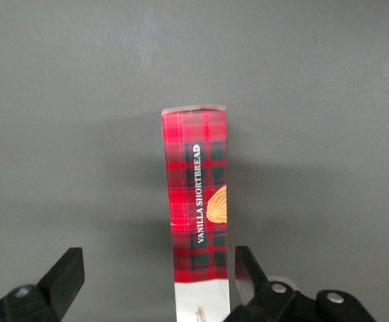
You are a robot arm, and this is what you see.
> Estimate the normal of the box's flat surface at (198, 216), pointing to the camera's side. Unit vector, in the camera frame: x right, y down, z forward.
(0.09, 0.19, -0.98)
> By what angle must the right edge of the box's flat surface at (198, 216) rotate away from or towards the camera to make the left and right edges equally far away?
turn it towards the camera by 6 degrees
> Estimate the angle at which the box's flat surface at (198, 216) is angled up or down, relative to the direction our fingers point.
down by 2 degrees
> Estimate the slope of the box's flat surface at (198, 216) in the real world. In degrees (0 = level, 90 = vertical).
2 degrees
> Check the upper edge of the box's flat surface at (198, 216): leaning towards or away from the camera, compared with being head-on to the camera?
towards the camera
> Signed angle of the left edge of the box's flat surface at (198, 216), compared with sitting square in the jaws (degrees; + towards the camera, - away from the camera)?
1
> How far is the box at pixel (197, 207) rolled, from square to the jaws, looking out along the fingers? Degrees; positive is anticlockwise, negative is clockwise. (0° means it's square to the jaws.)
2
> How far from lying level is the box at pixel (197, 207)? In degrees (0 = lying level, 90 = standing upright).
0 degrees
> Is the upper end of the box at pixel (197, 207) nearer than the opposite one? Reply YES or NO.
YES
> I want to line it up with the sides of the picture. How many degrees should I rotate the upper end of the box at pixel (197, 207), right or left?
turn it right by 2 degrees
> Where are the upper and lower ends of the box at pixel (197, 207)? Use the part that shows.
(193, 106) and (200, 321)
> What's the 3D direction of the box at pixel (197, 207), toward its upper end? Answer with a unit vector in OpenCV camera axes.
(-0.03, -0.98, -0.19)
